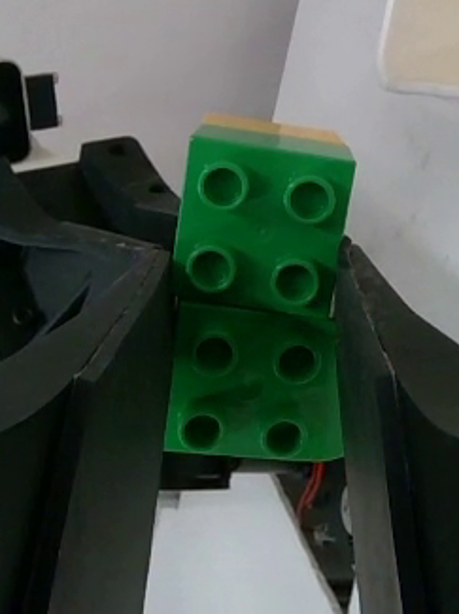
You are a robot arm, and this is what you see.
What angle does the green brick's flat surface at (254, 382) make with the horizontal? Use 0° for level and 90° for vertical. 78°
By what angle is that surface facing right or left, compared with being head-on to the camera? right by 6°
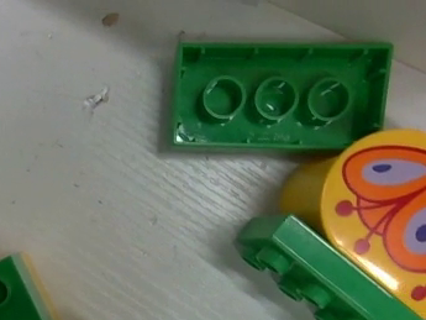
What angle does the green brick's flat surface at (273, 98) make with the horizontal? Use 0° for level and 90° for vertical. 4°
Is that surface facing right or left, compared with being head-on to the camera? right
